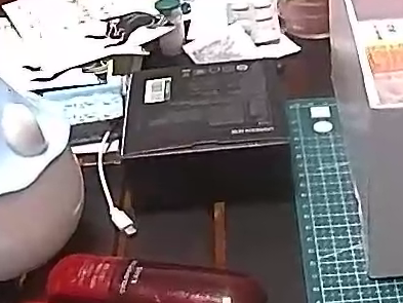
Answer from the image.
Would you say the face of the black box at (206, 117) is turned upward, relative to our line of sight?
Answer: yes
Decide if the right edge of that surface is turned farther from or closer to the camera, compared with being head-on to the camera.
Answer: closer
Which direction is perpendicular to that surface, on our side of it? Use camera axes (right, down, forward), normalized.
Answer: x=-0.13, y=-0.79, z=-0.59
